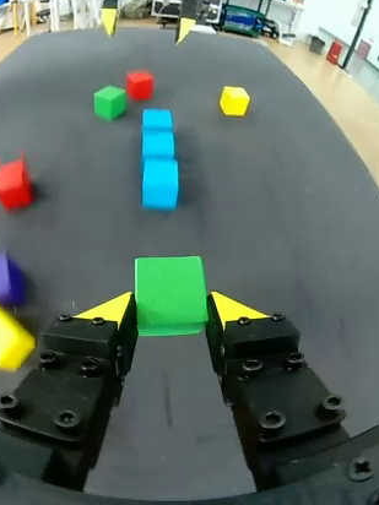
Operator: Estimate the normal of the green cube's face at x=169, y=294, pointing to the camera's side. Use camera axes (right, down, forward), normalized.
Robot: (0.08, -0.39, -0.92)
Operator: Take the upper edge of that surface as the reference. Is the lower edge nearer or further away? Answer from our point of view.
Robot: nearer
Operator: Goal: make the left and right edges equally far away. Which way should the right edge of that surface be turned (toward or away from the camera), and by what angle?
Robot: turn it toward the camera by 1 deg
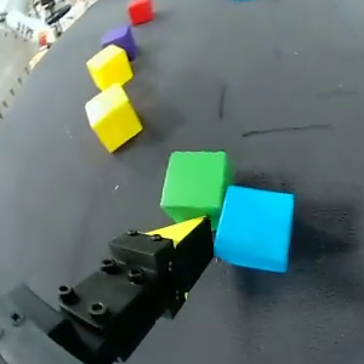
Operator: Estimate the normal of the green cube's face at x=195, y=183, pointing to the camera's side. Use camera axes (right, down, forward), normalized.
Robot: (-0.30, -0.49, -0.82)
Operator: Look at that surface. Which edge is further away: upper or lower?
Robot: the upper edge
